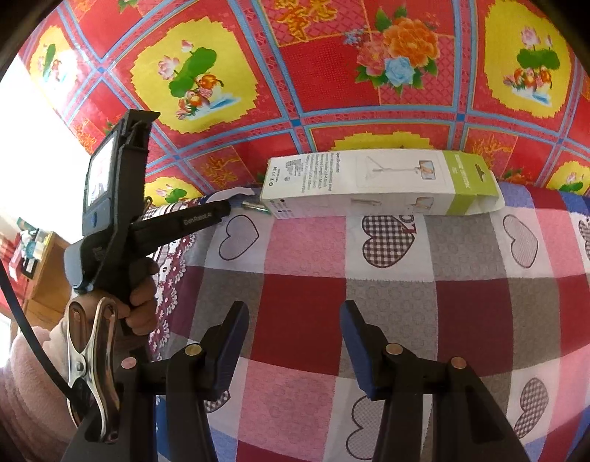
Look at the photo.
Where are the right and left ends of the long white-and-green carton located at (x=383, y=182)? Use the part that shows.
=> (x=504, y=185) and (x=260, y=193)
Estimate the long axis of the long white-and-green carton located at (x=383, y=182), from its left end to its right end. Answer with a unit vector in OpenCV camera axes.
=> (0.95, -0.04, -0.32)
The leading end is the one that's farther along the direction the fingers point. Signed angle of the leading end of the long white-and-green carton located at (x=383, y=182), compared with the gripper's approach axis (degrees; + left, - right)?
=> 72
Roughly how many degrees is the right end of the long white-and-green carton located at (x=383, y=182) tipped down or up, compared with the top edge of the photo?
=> 2° up
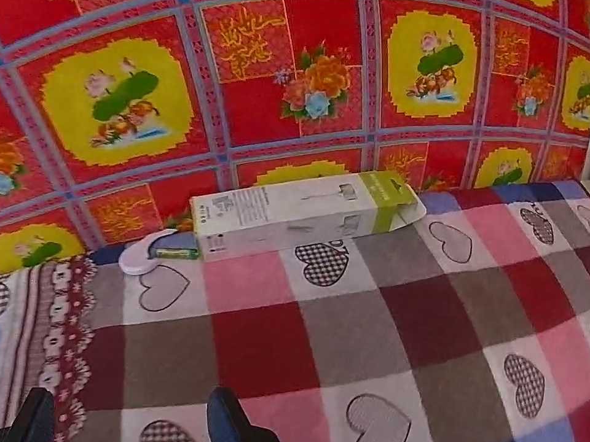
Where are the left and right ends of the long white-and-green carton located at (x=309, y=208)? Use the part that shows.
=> (x=193, y=226) and (x=423, y=196)
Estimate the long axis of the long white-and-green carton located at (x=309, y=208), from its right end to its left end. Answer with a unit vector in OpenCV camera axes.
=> (-0.97, 0.15, -0.18)
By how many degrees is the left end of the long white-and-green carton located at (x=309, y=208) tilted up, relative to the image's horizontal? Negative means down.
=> -7
